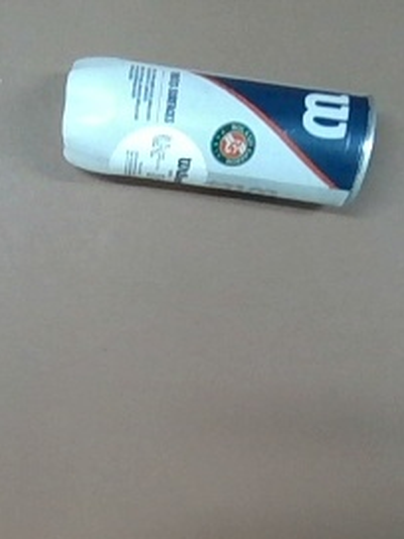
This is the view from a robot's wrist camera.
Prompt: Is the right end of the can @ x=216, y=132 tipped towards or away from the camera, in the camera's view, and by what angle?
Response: away from the camera by 4 degrees

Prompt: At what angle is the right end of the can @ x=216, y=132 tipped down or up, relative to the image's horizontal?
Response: down by 9 degrees

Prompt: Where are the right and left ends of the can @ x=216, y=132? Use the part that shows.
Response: x=370, y=156 and x=63, y=109

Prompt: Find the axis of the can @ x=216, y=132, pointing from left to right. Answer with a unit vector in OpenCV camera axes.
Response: x=0.99, y=0.15, z=0.07

